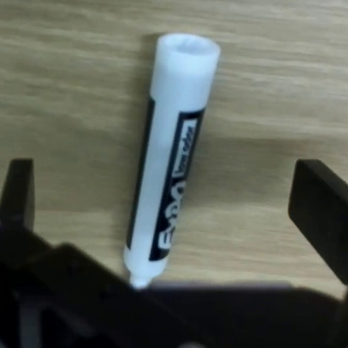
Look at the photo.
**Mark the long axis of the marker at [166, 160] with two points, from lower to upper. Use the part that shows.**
[141, 289] and [190, 34]

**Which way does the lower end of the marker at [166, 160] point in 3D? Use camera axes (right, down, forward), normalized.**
(-0.17, 0.80, 0.57)

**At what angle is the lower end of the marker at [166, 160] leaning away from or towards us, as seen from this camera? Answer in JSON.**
{"direction": "away", "degrees": 36}

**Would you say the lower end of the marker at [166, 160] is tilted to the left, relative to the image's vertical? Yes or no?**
Yes

